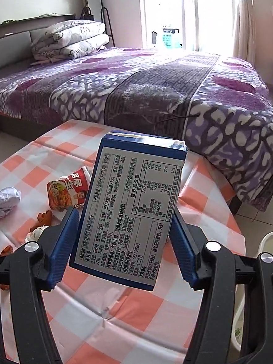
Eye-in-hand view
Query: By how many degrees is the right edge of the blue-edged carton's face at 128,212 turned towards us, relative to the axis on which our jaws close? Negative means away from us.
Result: 12
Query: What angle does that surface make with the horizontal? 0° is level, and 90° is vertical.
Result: 36 degrees
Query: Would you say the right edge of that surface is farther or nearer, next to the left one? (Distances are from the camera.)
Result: nearer
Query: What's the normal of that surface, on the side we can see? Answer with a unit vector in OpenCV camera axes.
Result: [-0.14, -0.15, -0.98]
